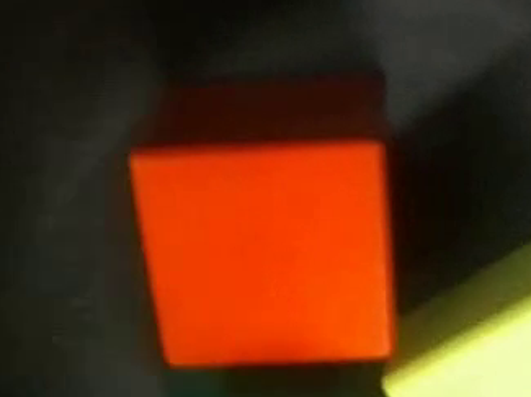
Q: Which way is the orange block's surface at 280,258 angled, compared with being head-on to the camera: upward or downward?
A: down
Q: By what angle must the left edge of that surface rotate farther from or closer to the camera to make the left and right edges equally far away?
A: turn it 7° closer to the camera
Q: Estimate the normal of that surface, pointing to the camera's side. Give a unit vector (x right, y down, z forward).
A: x=-0.11, y=0.40, z=-0.91
